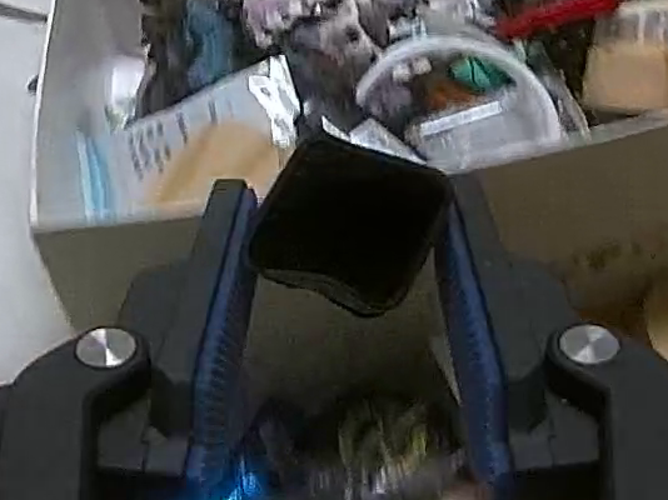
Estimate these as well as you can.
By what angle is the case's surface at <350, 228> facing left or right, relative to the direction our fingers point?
1° left
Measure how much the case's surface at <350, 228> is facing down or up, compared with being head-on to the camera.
26° down
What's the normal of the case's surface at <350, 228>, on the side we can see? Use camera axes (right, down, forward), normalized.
[-0.02, 0.46, -0.89]
